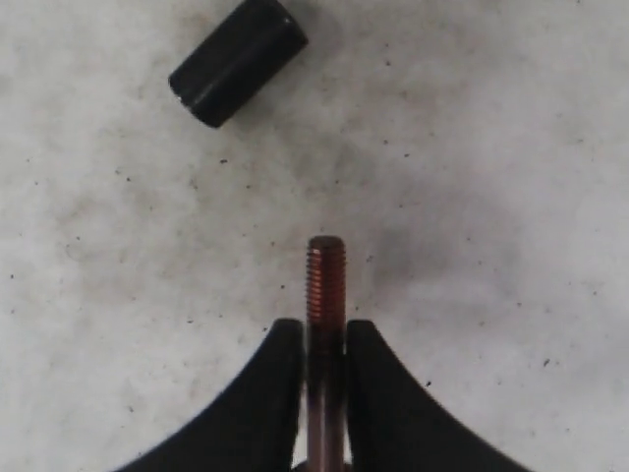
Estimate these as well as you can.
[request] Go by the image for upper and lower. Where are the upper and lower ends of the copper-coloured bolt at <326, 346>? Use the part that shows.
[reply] <326, 236> and <326, 471>
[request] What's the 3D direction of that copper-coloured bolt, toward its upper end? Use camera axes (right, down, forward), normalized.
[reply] (0.00, -0.99, -0.11)
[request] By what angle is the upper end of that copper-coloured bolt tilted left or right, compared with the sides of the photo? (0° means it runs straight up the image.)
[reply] 0°
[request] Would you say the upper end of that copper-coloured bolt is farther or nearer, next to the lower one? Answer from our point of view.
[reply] nearer
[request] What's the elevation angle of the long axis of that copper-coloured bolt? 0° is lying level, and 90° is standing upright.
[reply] 8°
